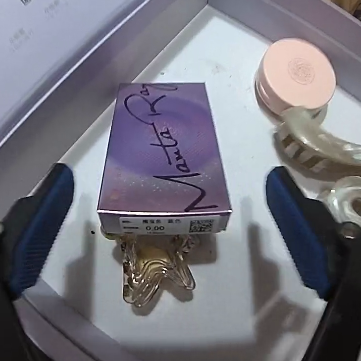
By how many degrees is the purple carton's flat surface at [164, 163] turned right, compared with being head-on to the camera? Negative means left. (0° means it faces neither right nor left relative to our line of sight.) 2
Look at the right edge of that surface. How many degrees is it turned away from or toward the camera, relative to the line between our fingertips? Away by 1 degree.
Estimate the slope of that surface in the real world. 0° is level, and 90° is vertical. 26 degrees.
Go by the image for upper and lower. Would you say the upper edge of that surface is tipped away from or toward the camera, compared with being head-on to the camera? Away.
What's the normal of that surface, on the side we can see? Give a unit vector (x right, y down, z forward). x=0.07, y=-0.59, z=-0.80
